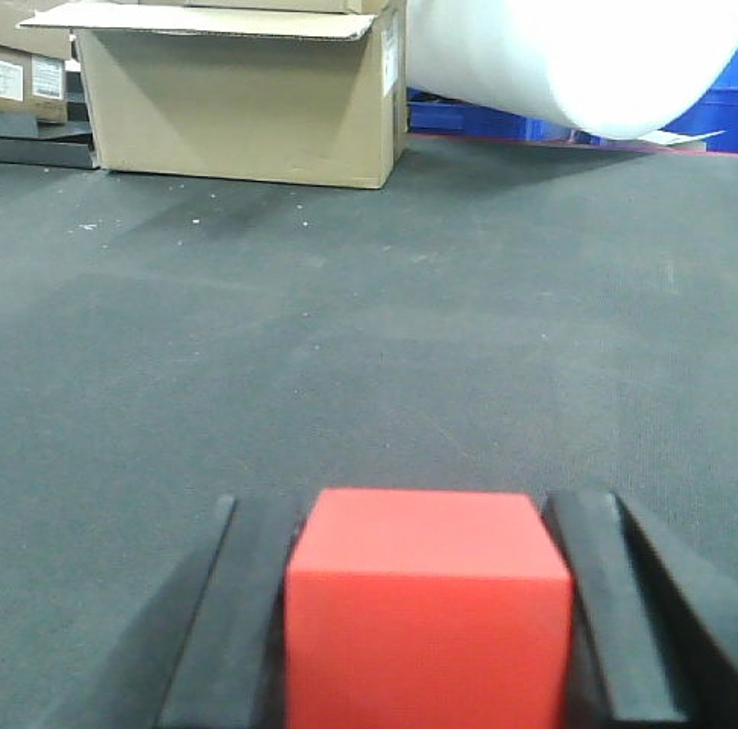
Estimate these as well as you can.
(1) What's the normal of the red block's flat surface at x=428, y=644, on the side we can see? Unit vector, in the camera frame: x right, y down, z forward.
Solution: x=-0.03, y=0.20, z=-0.98
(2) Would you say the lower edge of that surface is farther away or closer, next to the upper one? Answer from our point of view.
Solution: farther away
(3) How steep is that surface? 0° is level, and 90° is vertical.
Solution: 71 degrees
